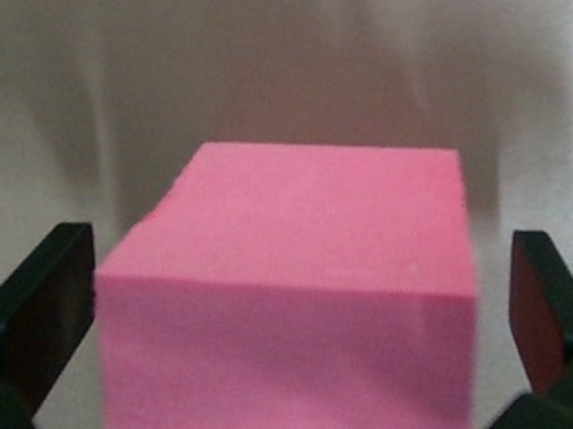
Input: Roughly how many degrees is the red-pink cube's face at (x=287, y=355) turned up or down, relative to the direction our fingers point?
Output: Down by 3 degrees.
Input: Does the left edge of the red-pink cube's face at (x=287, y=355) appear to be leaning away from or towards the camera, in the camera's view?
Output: Away.
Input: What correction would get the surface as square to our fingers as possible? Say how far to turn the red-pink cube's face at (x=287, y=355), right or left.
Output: Turn it right by 3 degrees.
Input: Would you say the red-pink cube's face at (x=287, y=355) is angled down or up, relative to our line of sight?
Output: Down.
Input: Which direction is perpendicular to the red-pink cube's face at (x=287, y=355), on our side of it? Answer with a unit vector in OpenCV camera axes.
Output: [-0.14, 0.42, -0.89]
